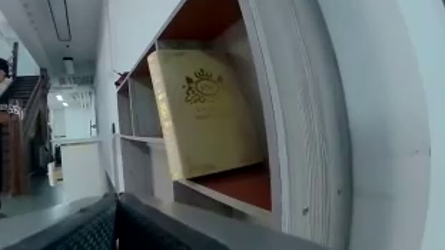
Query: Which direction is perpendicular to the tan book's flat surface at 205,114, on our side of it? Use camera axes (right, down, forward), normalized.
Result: x=0.50, y=-0.24, z=-0.83
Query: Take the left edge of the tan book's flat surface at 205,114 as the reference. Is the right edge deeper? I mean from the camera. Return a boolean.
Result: true
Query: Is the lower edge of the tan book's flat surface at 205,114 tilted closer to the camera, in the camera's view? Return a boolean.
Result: true
